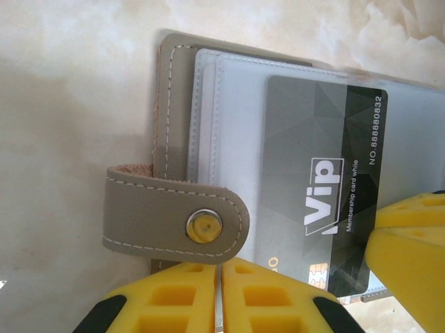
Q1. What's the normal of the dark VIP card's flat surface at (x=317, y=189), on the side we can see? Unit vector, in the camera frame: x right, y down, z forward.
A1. x=0.34, y=0.08, z=-0.94

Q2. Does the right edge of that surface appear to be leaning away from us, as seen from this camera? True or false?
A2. True

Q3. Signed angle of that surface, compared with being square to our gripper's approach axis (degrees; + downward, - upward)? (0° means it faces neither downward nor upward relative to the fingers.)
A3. -21

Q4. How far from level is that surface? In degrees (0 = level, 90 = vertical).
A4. 3°

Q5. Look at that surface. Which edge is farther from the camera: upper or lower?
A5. Lower

